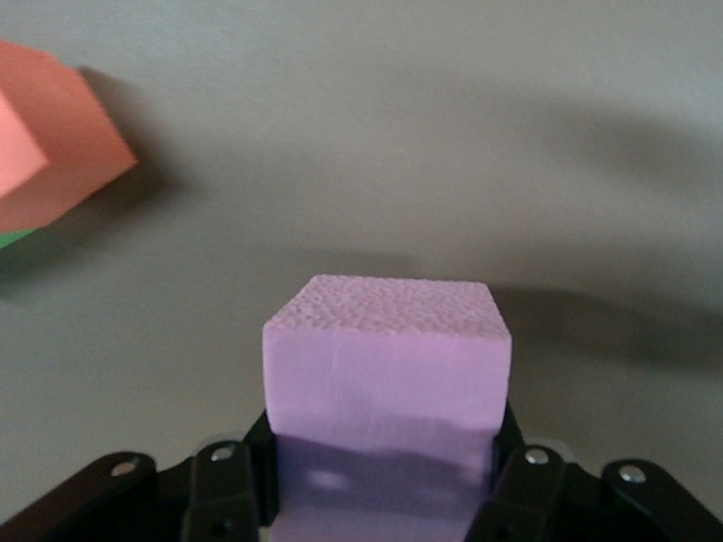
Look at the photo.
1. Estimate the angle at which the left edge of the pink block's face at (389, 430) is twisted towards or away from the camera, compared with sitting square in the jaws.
Away from the camera by 1°
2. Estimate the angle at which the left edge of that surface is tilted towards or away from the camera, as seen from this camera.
Away from the camera by 5°
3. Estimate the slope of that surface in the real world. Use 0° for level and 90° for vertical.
2°
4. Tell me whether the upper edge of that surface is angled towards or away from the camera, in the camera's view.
Towards the camera
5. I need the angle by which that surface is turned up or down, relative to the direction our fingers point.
Down by 4°
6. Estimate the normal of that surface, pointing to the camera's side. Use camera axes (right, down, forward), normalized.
(-0.13, 0.23, -0.96)
